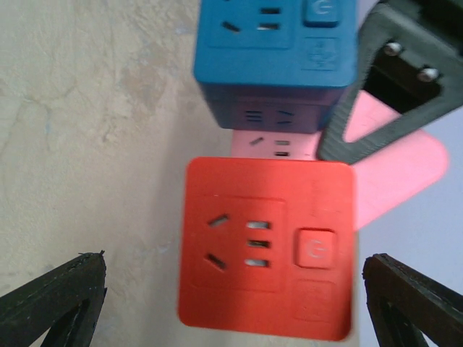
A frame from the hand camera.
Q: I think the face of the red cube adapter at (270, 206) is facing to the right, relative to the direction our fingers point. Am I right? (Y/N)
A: N
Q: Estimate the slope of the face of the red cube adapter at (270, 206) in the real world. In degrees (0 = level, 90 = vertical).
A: 56 degrees.
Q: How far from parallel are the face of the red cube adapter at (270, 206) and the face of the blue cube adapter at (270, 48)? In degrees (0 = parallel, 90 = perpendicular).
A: 3 degrees.
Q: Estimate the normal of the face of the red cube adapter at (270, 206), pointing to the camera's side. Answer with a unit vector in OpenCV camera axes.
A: (-0.15, -0.10, -0.98)
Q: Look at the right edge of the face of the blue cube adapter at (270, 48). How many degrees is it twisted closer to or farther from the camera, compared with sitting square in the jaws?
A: 7 degrees closer.
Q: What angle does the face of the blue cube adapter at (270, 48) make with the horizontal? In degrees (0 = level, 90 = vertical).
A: 55 degrees.
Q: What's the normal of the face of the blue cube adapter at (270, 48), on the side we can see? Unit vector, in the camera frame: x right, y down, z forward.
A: (-0.13, -0.05, -0.99)
